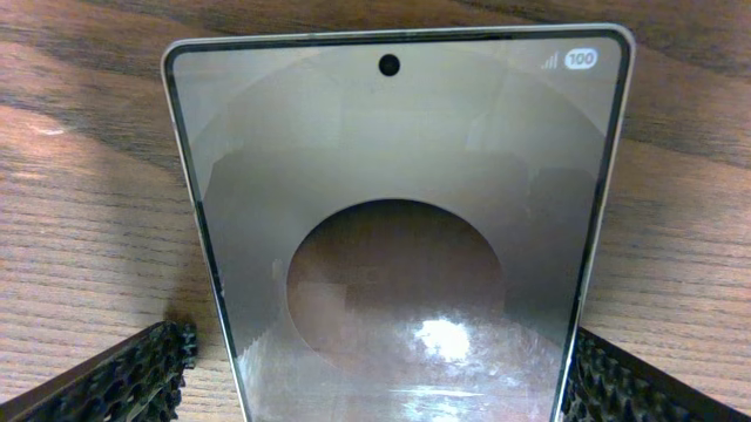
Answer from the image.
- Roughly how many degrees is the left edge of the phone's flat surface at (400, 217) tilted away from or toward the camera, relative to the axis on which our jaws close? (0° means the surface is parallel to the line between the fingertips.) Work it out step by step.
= Normal (right, down, forward): (-0.03, 0.38, -0.92)
Line between the fingertips: (1.00, 0.01, -0.01)
Result: Away by 1 degree.
